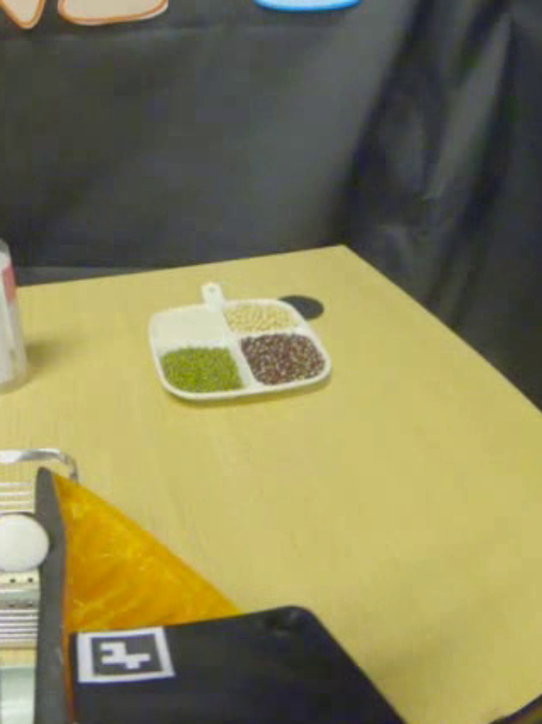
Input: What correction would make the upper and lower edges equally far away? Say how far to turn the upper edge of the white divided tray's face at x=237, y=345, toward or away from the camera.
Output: turn it toward the camera by 52°
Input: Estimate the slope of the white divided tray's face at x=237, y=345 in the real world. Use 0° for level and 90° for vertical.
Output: 0°
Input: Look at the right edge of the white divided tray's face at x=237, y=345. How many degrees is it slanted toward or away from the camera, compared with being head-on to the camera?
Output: away from the camera by 4°
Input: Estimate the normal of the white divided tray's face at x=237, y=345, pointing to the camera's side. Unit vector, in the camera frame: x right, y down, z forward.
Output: (0.08, -0.76, -0.64)
